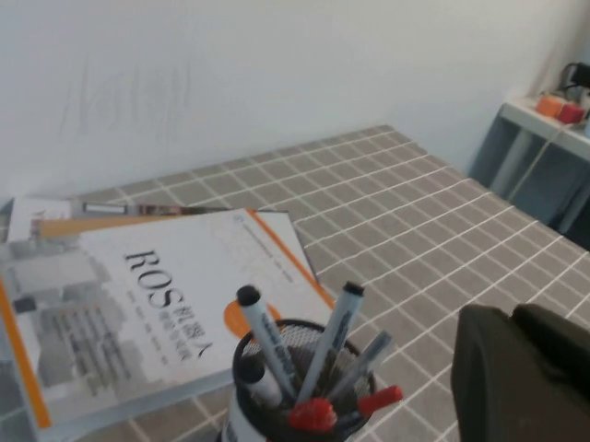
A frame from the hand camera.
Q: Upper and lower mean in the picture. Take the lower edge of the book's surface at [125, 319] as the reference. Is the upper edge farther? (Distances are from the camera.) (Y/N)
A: Y
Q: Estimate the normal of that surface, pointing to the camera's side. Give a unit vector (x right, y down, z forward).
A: (0.23, -0.79, -0.57)
